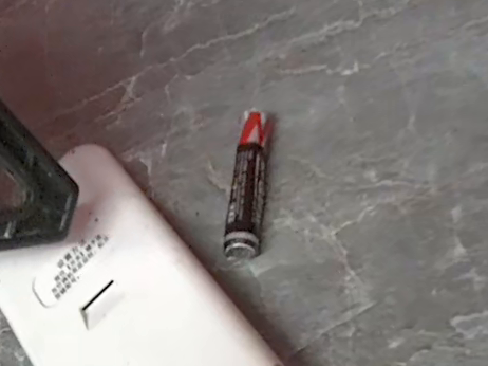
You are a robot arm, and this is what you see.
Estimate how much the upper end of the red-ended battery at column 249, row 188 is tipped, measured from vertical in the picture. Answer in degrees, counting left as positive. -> -8
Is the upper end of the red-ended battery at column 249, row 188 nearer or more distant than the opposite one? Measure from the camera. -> More distant.
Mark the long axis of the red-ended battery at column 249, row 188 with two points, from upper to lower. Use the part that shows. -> column 260, row 111 and column 239, row 260
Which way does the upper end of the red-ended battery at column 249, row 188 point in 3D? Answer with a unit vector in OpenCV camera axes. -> (0.13, -0.83, 0.54)
